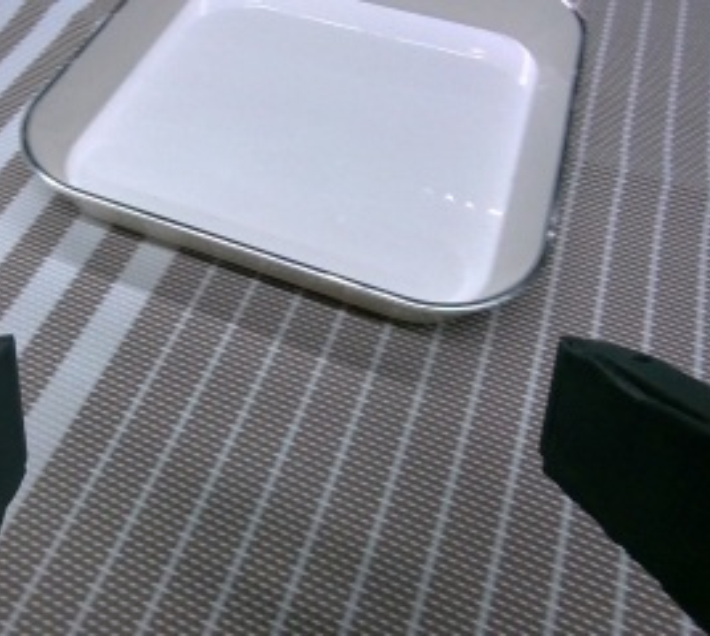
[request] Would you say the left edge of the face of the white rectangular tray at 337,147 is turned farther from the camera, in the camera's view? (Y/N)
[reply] N
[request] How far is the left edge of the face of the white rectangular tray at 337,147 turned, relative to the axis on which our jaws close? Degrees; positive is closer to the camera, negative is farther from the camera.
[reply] -1
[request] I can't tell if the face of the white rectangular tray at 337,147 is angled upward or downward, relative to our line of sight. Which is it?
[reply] Up.
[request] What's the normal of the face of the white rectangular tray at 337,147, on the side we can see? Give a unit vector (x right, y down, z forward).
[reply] (0.17, -0.51, -0.85)
